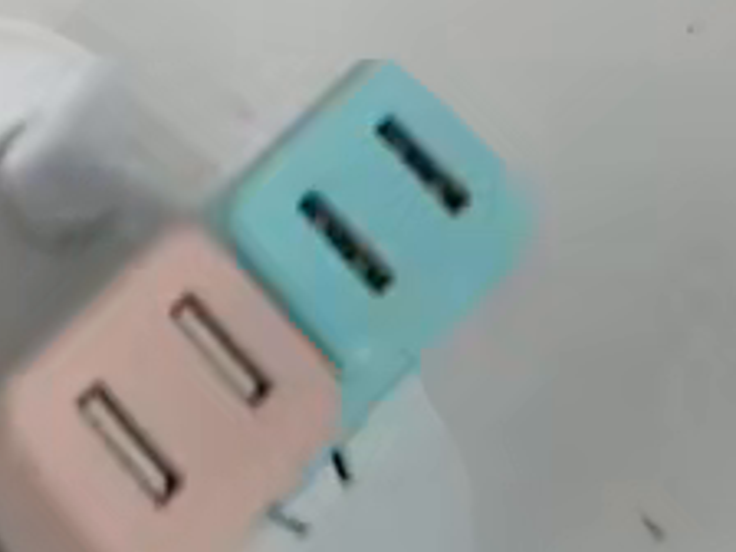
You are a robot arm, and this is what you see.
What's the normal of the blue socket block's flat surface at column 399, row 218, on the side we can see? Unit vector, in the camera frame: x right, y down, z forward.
x=0.49, y=-0.47, z=-0.73

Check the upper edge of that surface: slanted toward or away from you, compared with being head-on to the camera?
away from me

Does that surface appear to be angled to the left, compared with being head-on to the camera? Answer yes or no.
no

